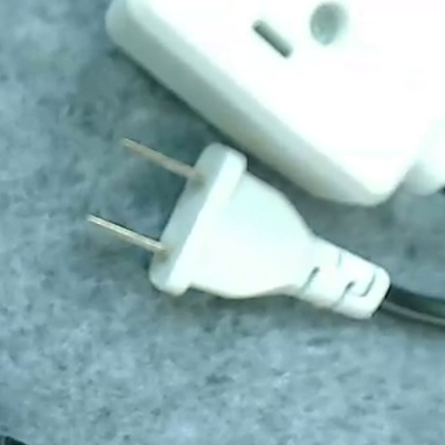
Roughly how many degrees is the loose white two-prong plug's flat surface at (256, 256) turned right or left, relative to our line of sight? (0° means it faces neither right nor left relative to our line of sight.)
30° right.

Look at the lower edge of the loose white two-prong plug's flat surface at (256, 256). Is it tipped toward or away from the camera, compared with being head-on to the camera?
Away.

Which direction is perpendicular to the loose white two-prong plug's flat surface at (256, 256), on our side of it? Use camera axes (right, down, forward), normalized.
(0.44, 0.20, -0.87)

